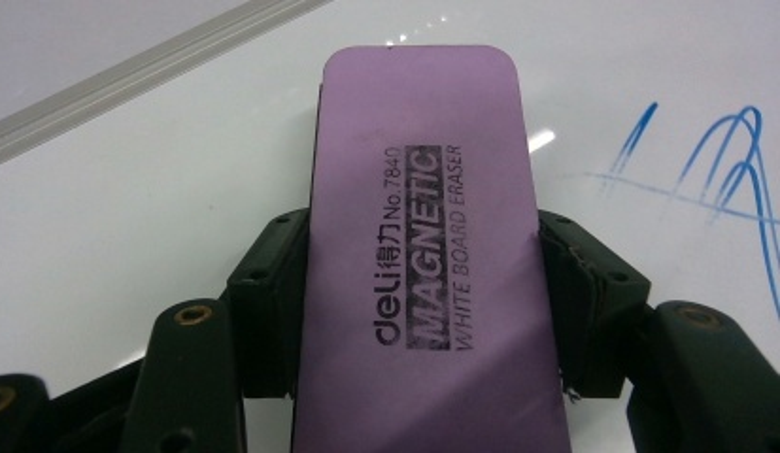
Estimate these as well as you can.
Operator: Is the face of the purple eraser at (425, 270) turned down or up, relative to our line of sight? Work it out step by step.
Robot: Normal (right, down, forward): [0.01, -0.35, -0.94]
Result: Up
